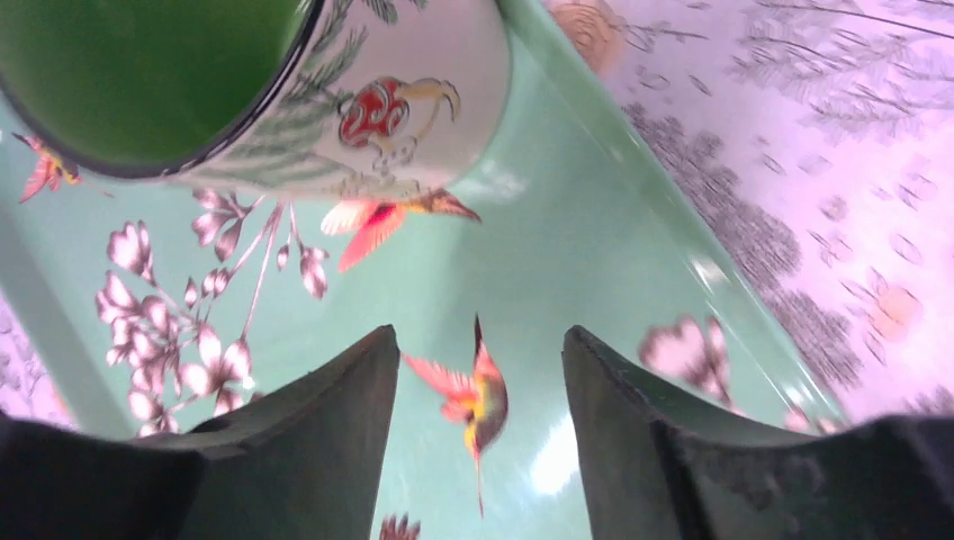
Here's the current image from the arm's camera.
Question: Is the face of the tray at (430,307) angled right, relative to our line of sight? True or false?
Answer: False

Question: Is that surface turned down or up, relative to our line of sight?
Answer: Down

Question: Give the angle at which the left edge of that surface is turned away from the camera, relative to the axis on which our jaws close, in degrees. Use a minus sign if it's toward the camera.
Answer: 17

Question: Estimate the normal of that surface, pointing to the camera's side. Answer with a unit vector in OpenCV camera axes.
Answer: [-0.32, 0.09, -0.95]

